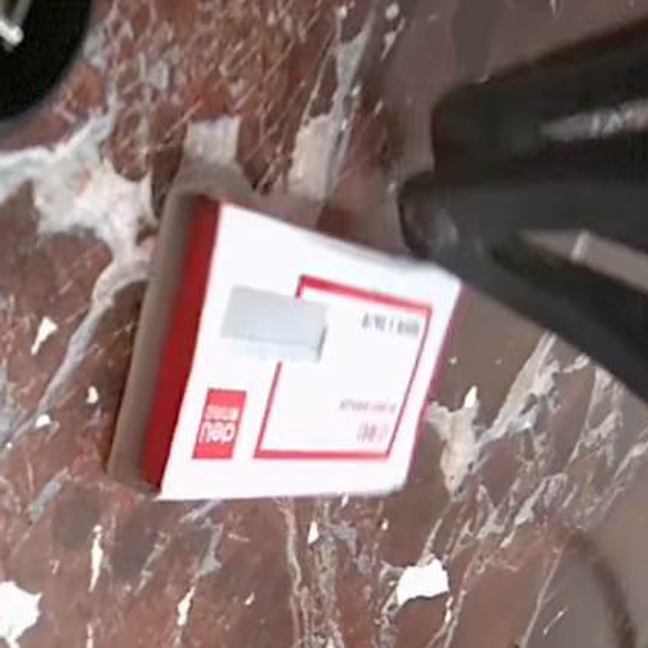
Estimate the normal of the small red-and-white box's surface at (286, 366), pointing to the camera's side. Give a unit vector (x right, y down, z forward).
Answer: (0.78, 0.24, -0.58)
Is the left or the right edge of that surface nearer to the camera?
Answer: Left
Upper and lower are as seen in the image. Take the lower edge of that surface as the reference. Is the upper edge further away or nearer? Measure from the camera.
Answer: Nearer
